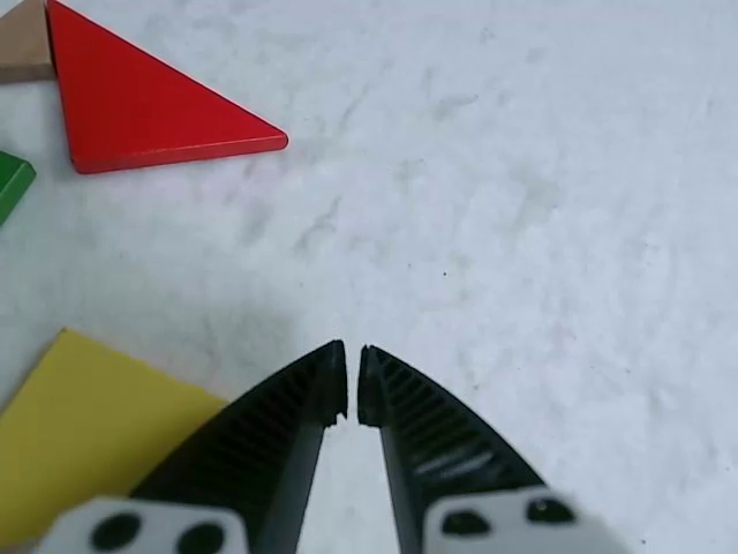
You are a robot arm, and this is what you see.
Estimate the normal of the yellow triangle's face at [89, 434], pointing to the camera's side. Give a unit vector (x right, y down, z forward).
x=0.22, y=-0.32, z=-0.92
